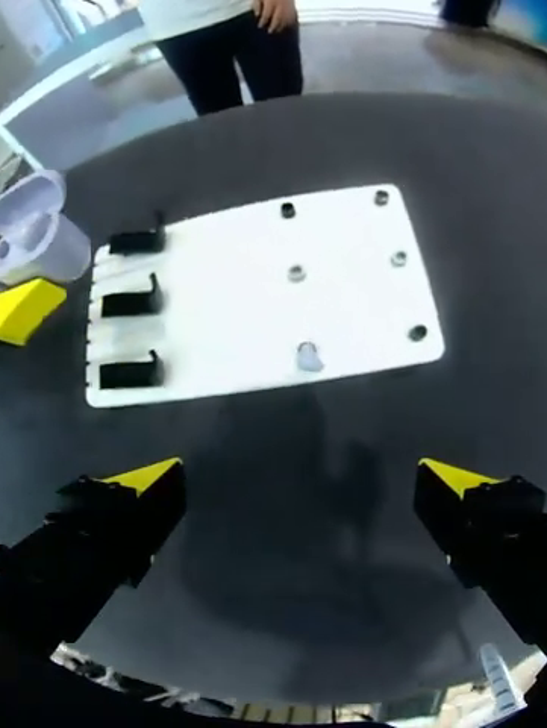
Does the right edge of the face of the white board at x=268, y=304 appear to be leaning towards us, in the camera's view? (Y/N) Y
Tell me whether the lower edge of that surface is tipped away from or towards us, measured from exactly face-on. Towards
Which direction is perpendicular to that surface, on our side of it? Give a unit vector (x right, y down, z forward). [-0.20, -0.16, -0.97]
